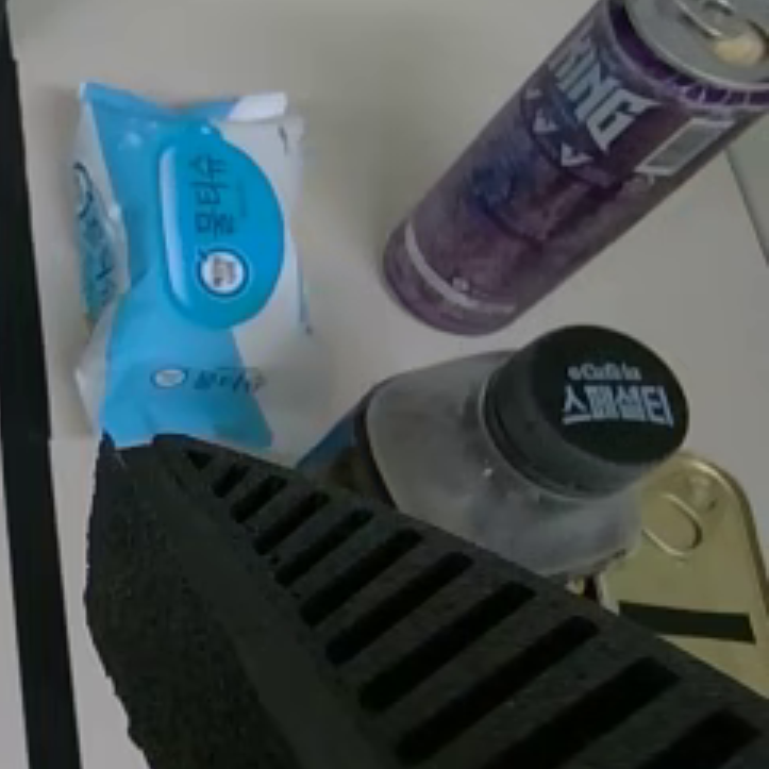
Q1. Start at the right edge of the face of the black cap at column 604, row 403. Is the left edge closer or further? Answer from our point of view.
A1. Closer.

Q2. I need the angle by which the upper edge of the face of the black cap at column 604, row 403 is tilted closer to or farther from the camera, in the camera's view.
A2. Farther by 27 degrees.

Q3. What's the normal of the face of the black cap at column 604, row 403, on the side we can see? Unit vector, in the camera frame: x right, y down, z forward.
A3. (0.40, -0.40, -0.82)

